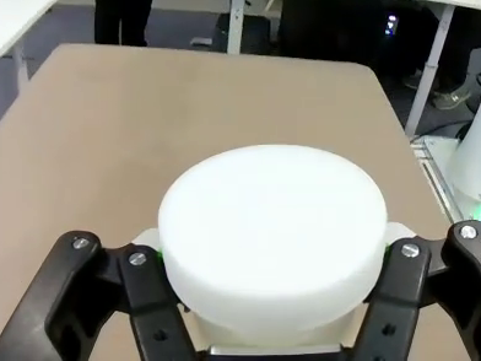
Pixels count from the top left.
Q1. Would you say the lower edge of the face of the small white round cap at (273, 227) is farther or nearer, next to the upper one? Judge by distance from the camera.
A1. Nearer

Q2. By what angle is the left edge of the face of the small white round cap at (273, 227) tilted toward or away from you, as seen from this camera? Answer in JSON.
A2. {"direction": "away", "degrees": 2}

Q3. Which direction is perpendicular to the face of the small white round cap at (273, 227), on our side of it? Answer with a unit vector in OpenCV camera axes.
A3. [-0.06, -0.74, -0.67]

